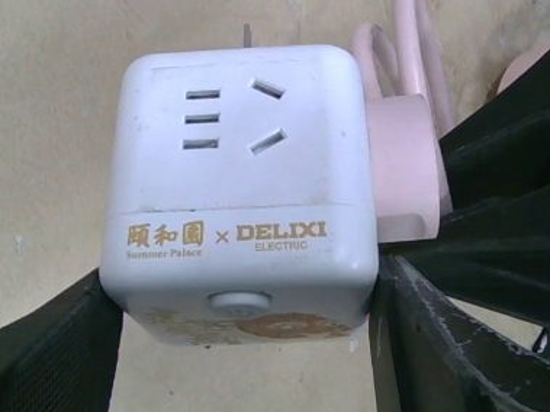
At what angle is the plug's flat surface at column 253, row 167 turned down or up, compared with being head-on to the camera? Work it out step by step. Normal (right, down, forward): x=-0.05, y=-0.41, z=-0.91
Result: 28 degrees up.
